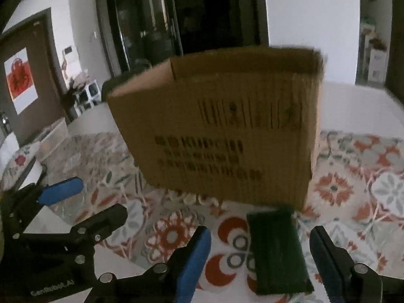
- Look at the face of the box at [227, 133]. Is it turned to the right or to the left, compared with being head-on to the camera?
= To the left.
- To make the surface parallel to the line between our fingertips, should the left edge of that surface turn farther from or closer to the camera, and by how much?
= Turn it closer to the camera by 14°.
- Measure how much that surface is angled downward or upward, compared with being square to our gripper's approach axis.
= Downward by 32°.
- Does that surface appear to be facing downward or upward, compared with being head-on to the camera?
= Downward.
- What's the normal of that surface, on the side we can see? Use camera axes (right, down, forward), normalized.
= x=-0.44, y=0.62, z=-0.65
